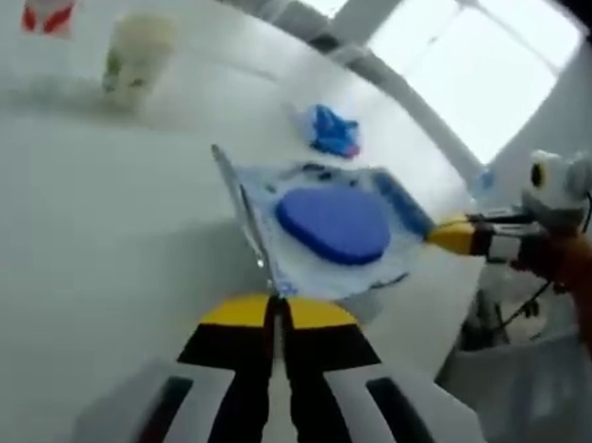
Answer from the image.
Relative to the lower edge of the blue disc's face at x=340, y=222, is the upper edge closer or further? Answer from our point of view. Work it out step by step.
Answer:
Normal (right, down, forward): [0.46, -0.65, -0.61]
Result: Further.
